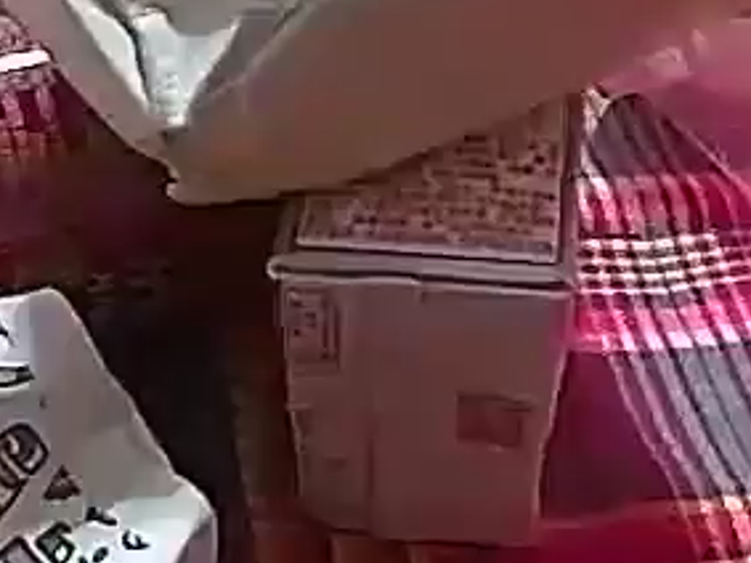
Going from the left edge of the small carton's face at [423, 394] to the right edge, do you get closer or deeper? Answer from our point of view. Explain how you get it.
Normal (right, down, forward): x=-0.15, y=0.68, z=-0.72
Result: closer
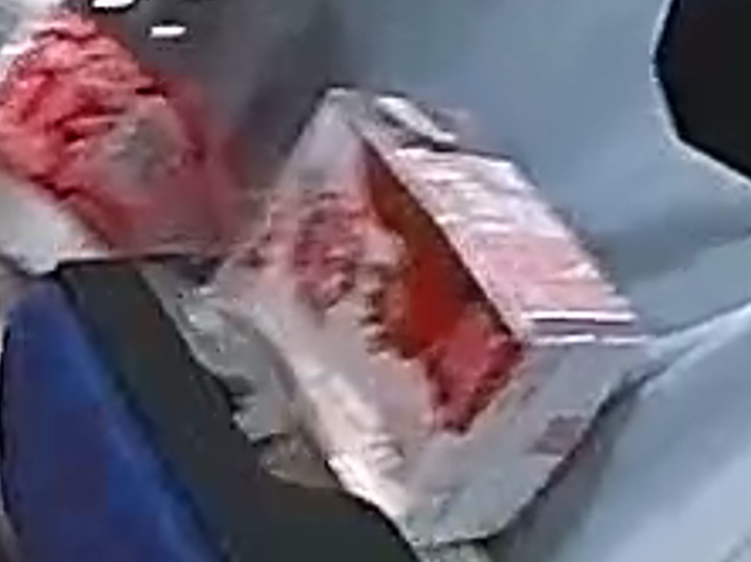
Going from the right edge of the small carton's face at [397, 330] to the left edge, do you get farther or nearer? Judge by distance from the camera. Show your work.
Normal (right, down, forward): x=-0.68, y=-0.03, z=-0.73
Result: farther
